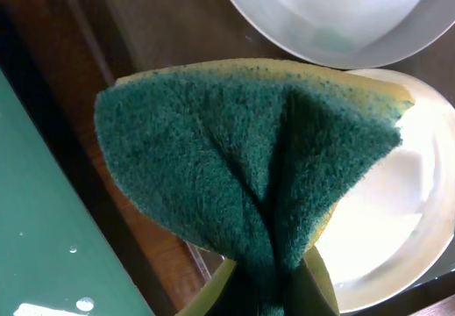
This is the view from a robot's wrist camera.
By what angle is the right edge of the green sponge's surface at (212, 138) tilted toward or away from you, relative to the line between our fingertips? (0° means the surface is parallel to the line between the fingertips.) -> 1 deg toward me
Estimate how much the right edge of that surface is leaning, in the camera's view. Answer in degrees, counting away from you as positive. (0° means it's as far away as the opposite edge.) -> -13
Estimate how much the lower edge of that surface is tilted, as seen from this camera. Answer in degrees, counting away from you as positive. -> 9
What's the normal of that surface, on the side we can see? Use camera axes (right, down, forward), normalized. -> x=-0.18, y=0.22, z=-0.96
